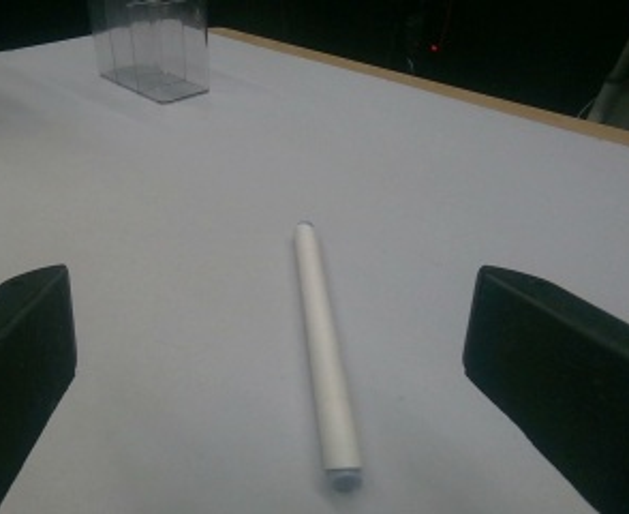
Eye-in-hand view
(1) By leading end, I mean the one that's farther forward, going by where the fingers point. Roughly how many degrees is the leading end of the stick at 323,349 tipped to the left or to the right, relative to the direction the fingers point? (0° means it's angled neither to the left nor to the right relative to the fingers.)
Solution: 4 degrees to the right
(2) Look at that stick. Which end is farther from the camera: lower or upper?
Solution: The upper end
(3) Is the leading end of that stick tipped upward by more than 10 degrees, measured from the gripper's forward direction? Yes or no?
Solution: Yes
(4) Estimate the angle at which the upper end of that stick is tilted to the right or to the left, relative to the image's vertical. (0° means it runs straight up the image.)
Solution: 9 degrees to the left
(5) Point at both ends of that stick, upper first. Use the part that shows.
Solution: 304,223 and 345,491
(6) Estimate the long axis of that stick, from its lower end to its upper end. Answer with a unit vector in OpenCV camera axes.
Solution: (-0.10, -0.60, 0.80)
